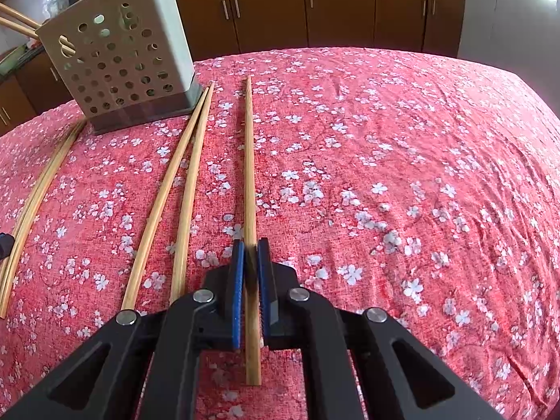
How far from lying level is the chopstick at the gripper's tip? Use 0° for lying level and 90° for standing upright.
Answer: 0 degrees.
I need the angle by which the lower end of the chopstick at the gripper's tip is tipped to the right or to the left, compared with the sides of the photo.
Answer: 1 degree right.
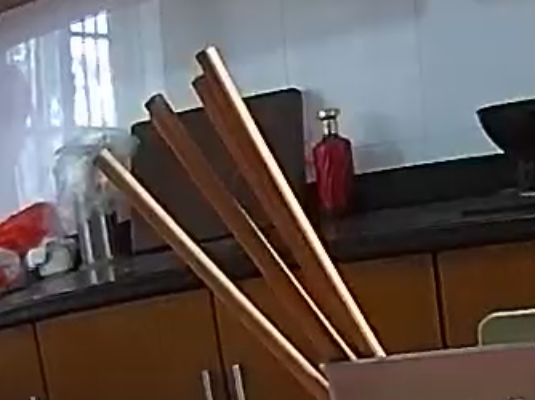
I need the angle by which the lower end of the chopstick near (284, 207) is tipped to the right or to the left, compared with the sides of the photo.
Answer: 31 degrees right.
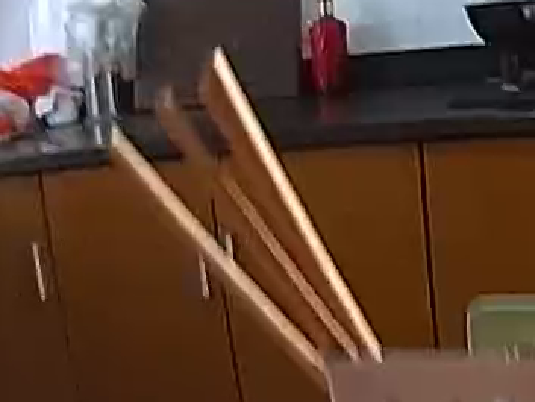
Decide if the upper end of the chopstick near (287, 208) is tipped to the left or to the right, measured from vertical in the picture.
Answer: Left.
